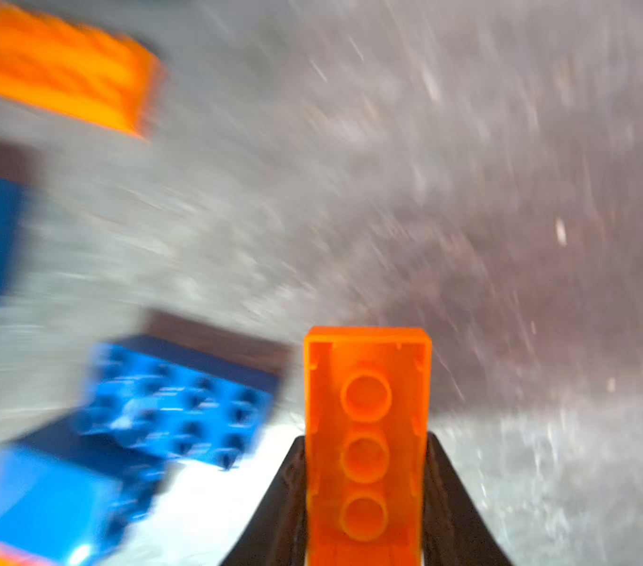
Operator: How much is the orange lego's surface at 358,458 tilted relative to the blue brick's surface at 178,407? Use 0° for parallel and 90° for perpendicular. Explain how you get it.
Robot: Normal (right, down, forward): (-0.13, 0.01, -0.99)
Other normal: (-0.08, -0.03, -1.00)
Result: 4 degrees
